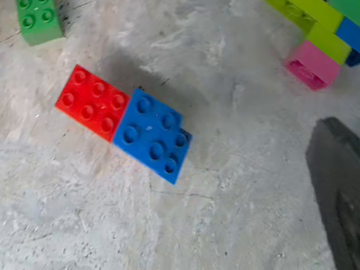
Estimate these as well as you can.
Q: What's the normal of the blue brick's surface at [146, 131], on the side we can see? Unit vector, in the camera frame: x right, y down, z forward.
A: x=0.30, y=0.10, z=-0.95
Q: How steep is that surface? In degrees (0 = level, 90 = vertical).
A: 11 deg.
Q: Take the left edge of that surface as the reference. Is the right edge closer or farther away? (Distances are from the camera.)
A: Farther away.
